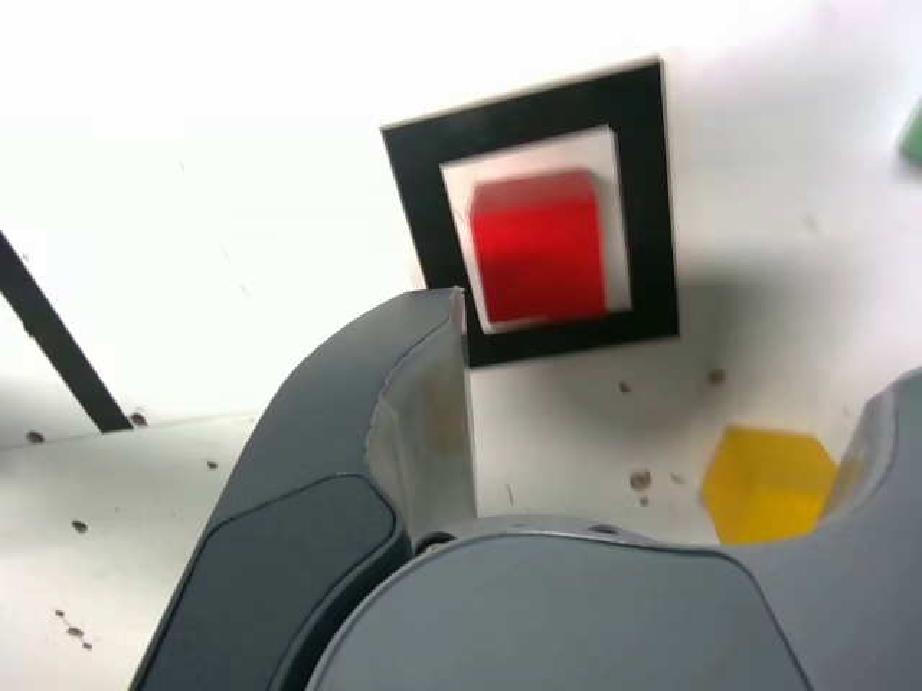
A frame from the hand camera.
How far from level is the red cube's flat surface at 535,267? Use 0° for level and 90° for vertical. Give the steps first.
Normal (right, down, forward): (-0.07, 0.48, -0.87)
Up: (-0.09, 0.50, -0.86)
Result: 1°.
